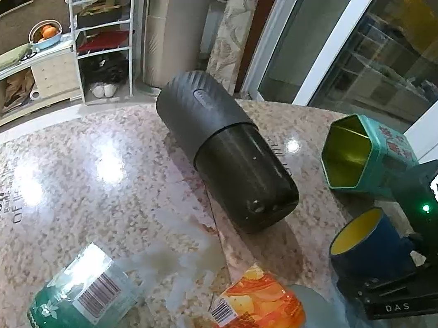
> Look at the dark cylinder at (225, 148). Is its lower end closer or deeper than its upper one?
closer
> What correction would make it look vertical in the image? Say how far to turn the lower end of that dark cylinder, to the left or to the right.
turn it to the left by 34°
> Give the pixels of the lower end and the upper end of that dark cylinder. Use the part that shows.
(273, 224) and (173, 78)
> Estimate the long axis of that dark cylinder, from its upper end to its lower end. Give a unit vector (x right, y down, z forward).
[0.49, 0.78, -0.38]
